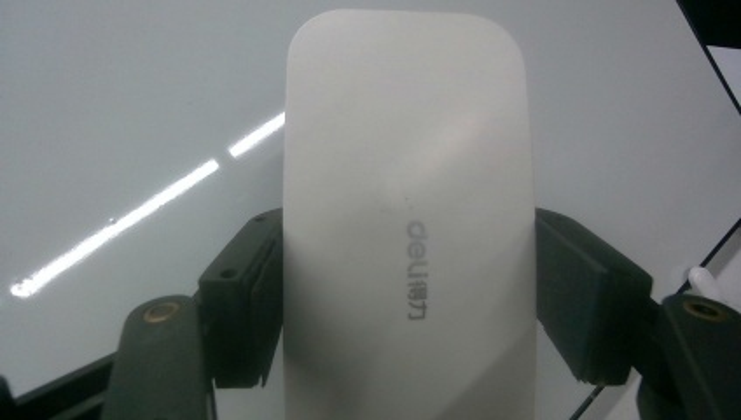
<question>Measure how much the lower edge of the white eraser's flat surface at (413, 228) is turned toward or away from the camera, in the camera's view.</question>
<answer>2° toward the camera.</answer>
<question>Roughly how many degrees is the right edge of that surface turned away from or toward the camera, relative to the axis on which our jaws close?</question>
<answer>4° away from the camera.</answer>
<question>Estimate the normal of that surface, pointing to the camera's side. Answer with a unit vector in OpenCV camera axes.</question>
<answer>[0.07, -0.08, -0.99]</answer>
